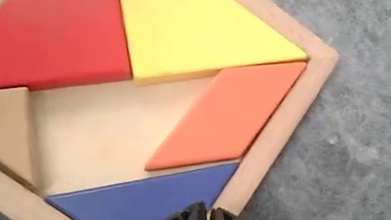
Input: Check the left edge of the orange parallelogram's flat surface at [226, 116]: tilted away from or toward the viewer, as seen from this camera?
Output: toward
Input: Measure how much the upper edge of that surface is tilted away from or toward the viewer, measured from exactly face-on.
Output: 14 deg away
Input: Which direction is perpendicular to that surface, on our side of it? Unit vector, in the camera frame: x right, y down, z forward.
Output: x=0.10, y=-0.26, z=-0.96
